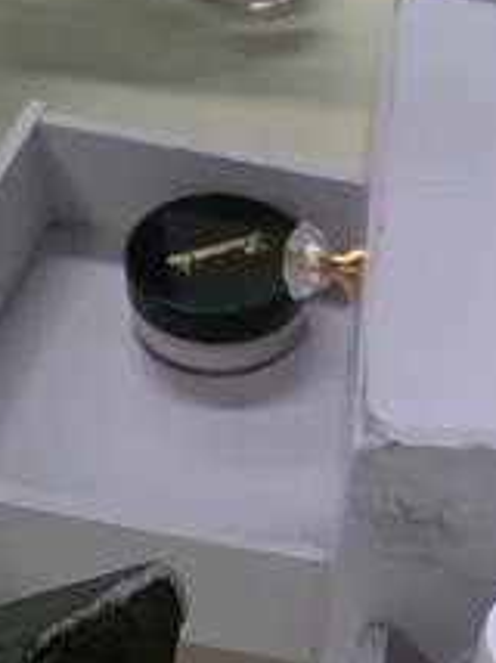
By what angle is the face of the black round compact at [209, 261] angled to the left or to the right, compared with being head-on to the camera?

0 deg

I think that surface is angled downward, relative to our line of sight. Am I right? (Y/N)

N

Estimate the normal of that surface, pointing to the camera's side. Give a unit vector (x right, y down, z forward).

[0.01, -0.66, -0.75]

